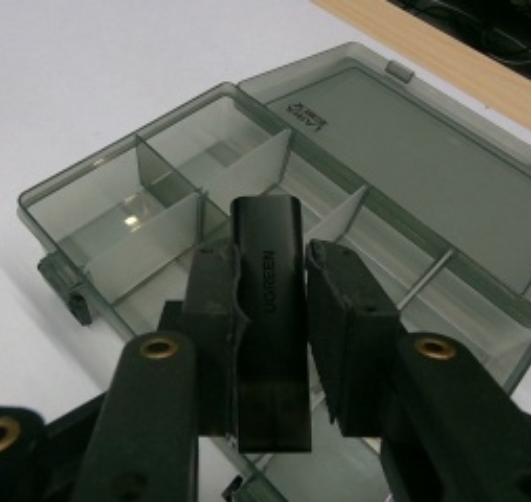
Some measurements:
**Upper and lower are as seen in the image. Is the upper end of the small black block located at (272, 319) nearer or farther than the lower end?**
farther

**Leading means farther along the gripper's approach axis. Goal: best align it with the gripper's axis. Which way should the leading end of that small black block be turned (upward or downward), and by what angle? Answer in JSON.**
{"turn": "down", "degrees": 48}

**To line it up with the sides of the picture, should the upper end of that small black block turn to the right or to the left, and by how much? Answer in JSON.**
{"turn": "right", "degrees": 1}

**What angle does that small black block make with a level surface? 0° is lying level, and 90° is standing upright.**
8 deg

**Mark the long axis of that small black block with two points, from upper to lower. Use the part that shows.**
(270, 196) and (275, 453)

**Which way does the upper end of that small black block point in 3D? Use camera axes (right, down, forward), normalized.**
(-0.01, -0.91, 0.42)

